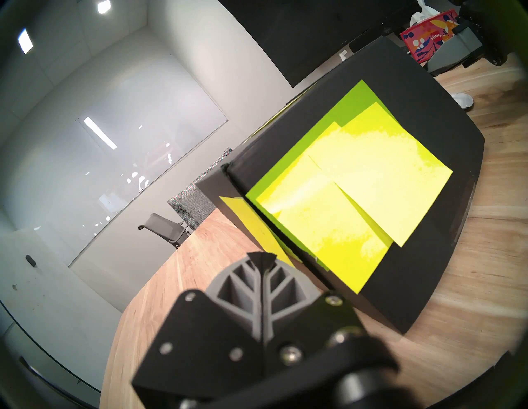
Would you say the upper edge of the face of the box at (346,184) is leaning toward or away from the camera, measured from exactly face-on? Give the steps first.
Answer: Normal (right, down, forward): x=0.11, y=-0.19, z=-0.98
Result: Away.
